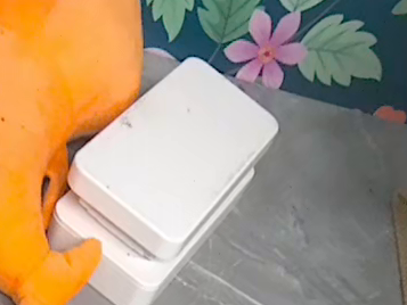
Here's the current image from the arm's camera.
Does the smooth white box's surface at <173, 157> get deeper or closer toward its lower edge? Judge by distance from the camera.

closer

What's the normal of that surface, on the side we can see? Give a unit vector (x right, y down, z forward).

[0.41, -0.70, -0.58]

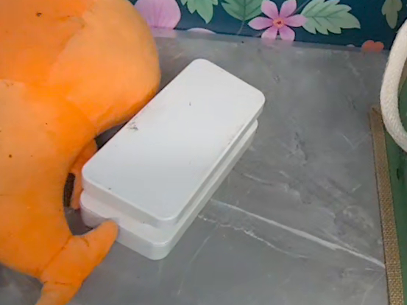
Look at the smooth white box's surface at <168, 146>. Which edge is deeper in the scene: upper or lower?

the upper edge

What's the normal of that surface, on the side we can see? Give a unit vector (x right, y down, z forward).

[0.15, -0.55, -0.82]

